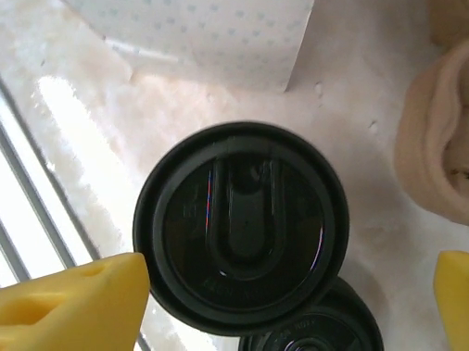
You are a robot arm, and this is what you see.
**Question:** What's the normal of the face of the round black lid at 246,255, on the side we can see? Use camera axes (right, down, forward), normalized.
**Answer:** (-0.03, -0.05, -1.00)

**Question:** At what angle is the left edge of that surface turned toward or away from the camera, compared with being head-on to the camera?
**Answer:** 0°.

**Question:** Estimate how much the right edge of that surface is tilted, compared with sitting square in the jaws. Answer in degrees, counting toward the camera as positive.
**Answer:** -7

